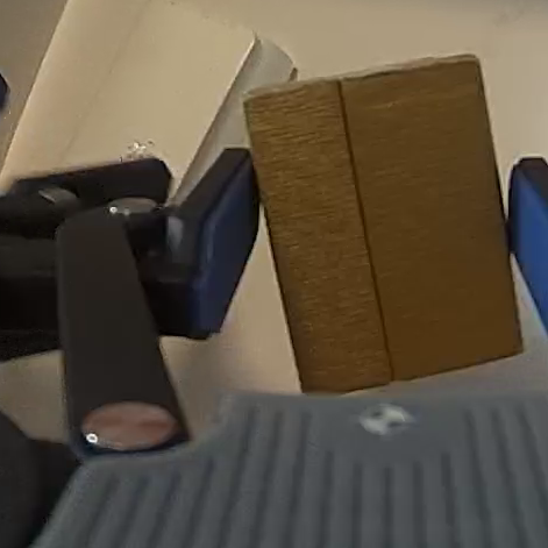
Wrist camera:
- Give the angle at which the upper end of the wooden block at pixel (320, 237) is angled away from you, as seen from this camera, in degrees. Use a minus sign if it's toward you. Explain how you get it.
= Ends: upper (292, 83); lower (351, 390)
Axis, lower to upper (right, down, forward): (-0.18, -0.97, -0.15)
Result: -7
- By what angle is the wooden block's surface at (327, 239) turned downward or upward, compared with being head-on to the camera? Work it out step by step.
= Normal (right, down, forward): (-0.04, 0.16, -0.99)
Result: down by 7 degrees
